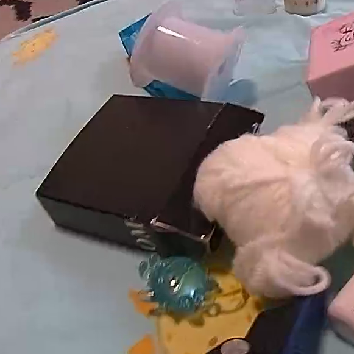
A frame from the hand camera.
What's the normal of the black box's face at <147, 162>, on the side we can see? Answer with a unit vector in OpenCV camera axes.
[-0.27, -0.69, -0.67]
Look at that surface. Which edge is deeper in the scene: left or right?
the left edge
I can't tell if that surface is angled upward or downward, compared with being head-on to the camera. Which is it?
upward
